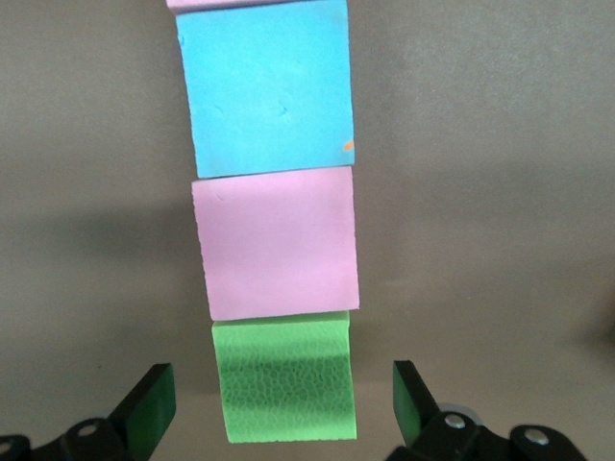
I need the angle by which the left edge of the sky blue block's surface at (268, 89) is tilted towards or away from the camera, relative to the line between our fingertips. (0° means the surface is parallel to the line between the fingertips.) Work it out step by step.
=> Normal (right, down, forward): x=0.01, y=0.21, z=-0.98
Line between the fingertips: x=1.00, y=-0.01, z=0.00
Result: 0°
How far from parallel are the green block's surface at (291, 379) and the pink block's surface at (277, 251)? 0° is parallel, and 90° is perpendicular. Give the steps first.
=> Normal (right, down, forward): x=-0.04, y=0.20, z=-0.98
Other normal: x=-0.02, y=0.22, z=-0.98
Result: 2°
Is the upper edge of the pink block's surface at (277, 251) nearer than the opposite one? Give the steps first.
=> Normal (right, down, forward): x=-0.02, y=0.22, z=-0.98
Result: yes
